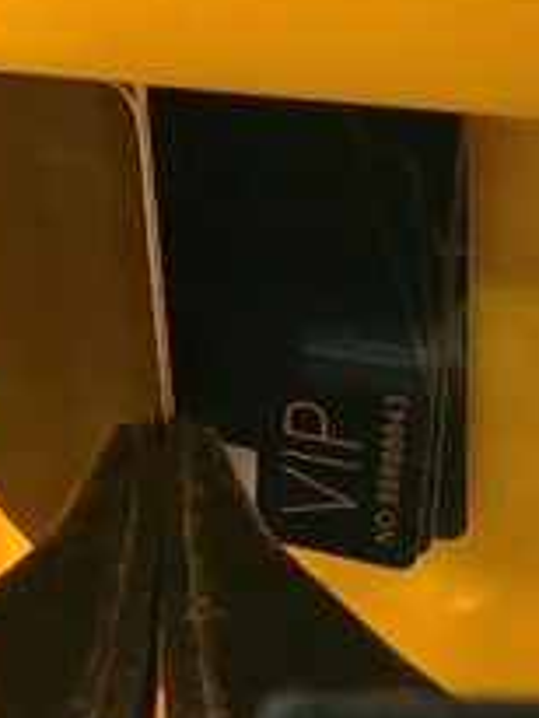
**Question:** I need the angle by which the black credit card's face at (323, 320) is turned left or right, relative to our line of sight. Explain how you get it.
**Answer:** Normal (right, down, forward): [-0.17, 0.57, -0.80]
Result: 9° left

